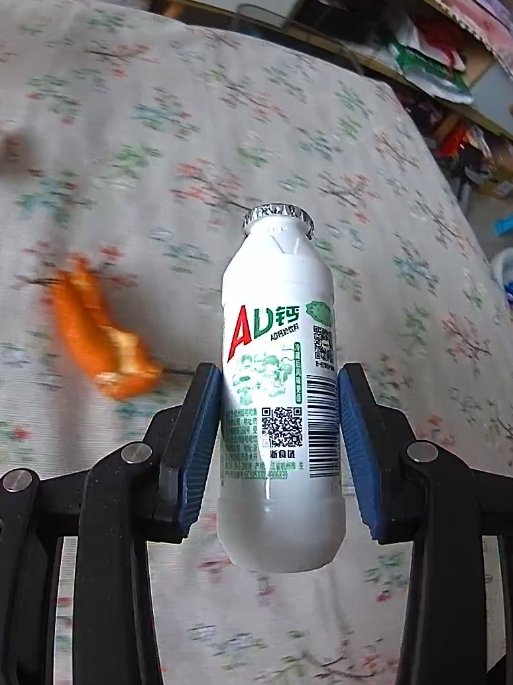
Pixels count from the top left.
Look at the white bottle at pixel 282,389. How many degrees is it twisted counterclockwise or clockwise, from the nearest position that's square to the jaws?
Counterclockwise by 1°
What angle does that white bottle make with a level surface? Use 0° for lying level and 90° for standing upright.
6°
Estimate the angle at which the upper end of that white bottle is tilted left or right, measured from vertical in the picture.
Left by 1°
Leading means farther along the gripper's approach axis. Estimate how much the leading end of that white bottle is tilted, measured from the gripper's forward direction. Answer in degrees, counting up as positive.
49
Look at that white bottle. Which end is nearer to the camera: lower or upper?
The lower end
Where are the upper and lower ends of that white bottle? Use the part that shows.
278,204 and 285,572
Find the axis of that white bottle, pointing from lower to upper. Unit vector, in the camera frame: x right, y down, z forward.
x=0.00, y=-0.96, z=0.27
